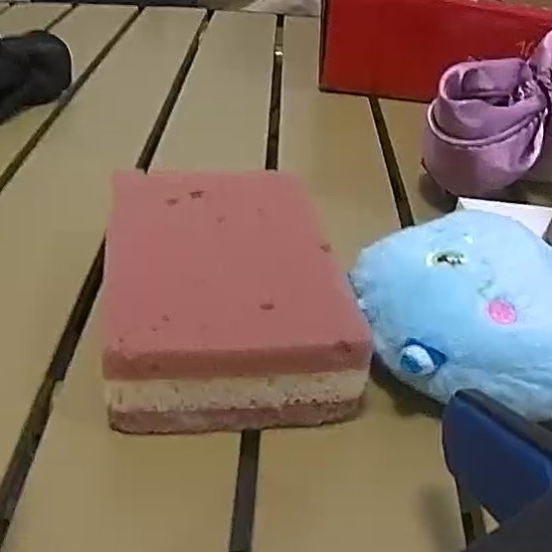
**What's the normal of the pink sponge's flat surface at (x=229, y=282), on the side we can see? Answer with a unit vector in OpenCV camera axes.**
(0.07, -0.81, -0.58)

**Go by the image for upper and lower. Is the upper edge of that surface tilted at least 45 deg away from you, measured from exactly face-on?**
yes

